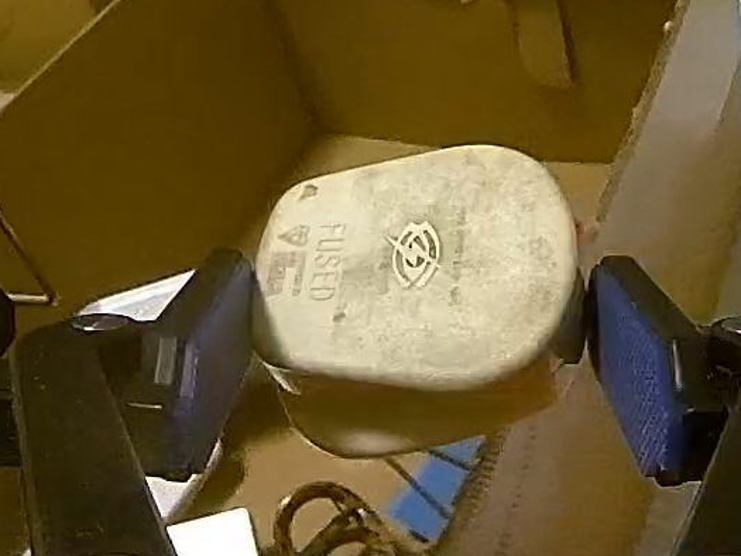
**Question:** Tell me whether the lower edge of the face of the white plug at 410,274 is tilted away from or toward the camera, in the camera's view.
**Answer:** Toward the camera

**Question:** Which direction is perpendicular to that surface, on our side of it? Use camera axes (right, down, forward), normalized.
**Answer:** (-0.17, -0.58, -0.80)

